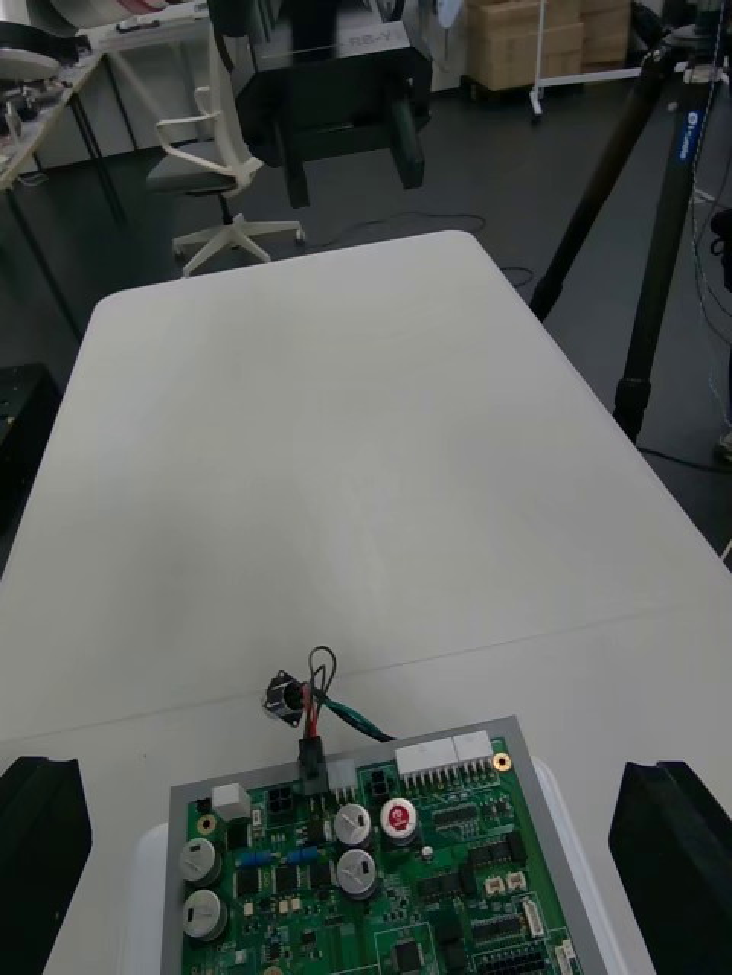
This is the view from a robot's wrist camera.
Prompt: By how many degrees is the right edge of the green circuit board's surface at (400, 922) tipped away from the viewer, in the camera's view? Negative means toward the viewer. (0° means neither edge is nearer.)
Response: -5

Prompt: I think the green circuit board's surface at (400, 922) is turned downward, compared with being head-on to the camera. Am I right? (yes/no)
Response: No.

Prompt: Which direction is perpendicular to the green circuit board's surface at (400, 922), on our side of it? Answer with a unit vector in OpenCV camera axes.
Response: [-0.13, -0.70, -0.70]

